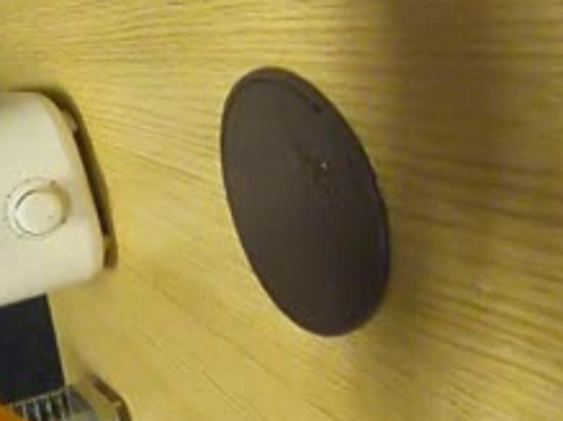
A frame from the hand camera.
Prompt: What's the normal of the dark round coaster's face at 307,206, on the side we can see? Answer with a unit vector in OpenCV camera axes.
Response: (-0.83, 0.30, -0.47)

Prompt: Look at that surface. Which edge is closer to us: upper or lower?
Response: Upper

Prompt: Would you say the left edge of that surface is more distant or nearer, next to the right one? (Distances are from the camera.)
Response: More distant

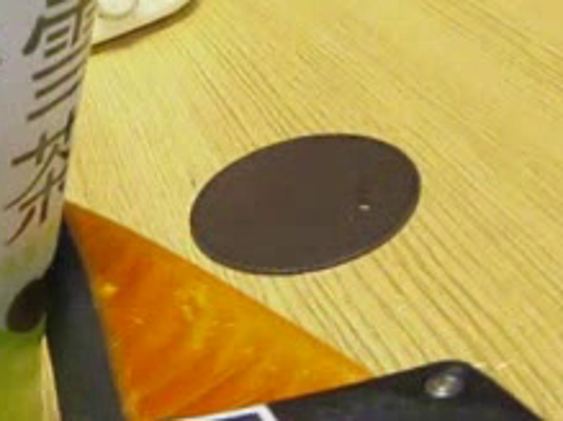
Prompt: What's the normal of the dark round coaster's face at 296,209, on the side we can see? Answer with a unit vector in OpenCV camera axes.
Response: (-0.13, -0.71, -0.69)

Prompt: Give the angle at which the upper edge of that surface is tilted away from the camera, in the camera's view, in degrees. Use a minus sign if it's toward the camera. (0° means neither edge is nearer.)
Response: 46

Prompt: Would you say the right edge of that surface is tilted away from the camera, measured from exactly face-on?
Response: No

